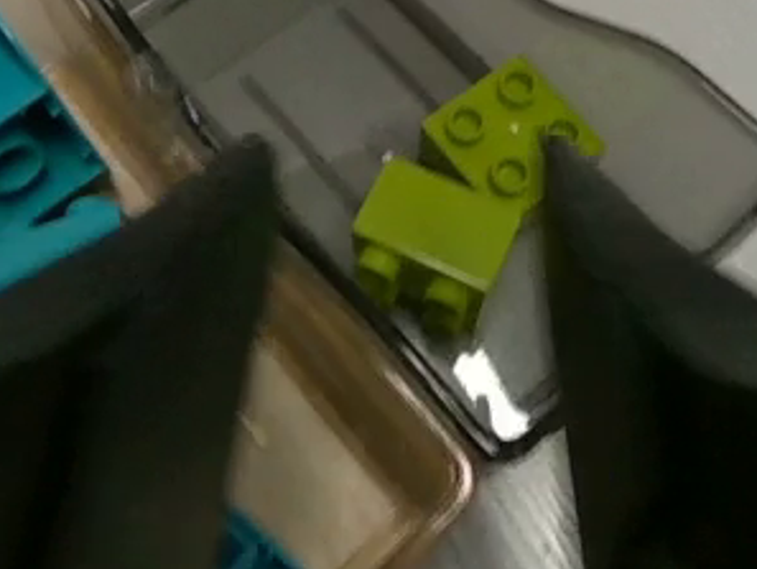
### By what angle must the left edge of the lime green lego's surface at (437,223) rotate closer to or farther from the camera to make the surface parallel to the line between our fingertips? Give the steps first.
Normal (right, down, forward): x=0.05, y=-0.37, z=-0.93
Line between the fingertips: x=1.00, y=0.02, z=-0.07
Result: Turn it 6° farther from the camera.

